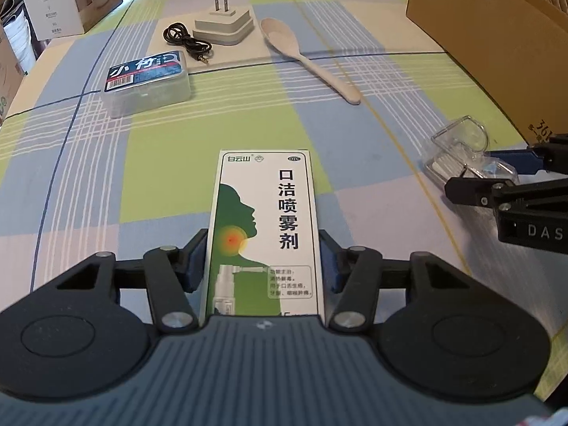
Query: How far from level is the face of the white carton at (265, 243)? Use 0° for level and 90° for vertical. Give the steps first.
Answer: Normal (right, down, forward): (0.04, -0.50, -0.86)
Up: (0.05, -0.48, -0.87)
Result: 1°
